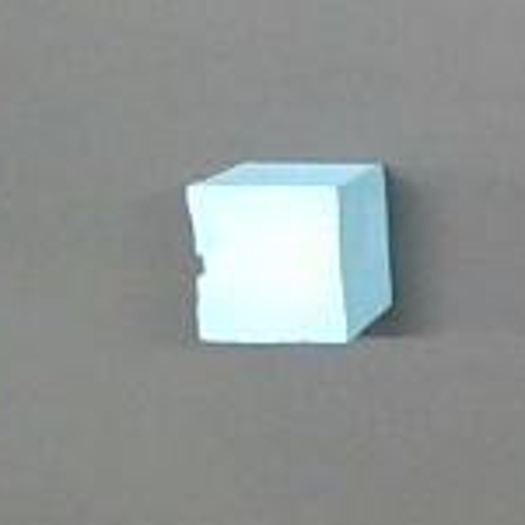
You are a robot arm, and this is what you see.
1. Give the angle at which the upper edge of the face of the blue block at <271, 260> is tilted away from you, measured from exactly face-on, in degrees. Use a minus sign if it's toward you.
-12
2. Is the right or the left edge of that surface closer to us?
right
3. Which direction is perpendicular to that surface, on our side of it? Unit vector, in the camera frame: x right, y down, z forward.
x=-0.35, y=0.20, z=-0.91
